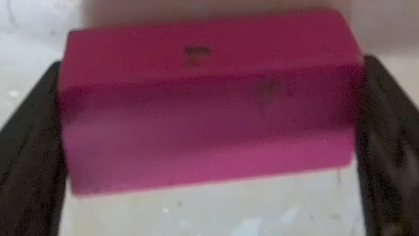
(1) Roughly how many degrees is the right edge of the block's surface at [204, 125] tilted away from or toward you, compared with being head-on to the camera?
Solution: 8° away
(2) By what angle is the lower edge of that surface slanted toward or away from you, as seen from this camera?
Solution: 45° away
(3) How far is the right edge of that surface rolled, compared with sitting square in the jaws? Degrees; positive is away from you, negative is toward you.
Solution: 5
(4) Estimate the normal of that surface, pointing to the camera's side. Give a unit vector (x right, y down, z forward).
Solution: x=0.11, y=0.70, z=-0.70
